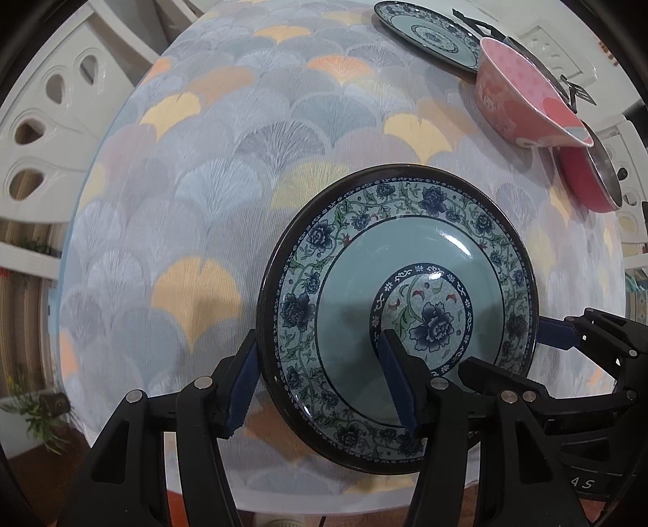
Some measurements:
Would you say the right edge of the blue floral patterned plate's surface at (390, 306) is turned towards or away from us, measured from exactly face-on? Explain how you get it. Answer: Normal (right, down, forward): [0.11, -0.17, -0.98]
Result: away from us
